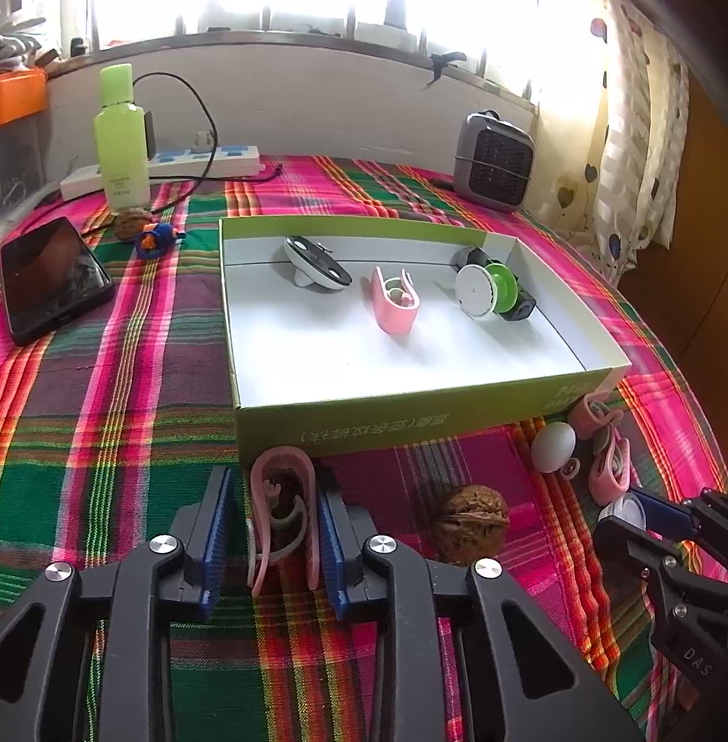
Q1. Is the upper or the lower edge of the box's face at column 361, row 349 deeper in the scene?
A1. the upper edge

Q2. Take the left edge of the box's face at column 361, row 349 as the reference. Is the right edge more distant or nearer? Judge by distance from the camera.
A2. more distant

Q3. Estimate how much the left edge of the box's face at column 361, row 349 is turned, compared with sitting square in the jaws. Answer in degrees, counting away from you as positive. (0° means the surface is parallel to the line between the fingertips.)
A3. -1

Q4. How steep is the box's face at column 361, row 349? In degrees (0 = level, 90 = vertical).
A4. 0 deg

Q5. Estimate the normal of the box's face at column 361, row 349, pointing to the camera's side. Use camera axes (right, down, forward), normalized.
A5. (0.23, -0.67, -0.71)

